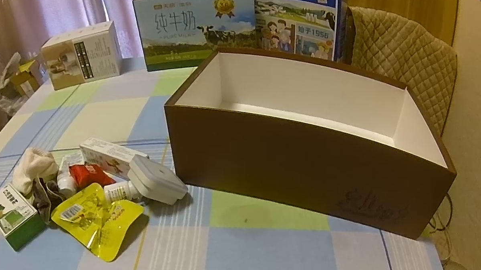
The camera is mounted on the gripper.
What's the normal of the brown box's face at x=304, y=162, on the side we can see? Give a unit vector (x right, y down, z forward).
(-0.21, 0.54, -0.82)
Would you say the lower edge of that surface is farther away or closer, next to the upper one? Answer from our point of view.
farther away
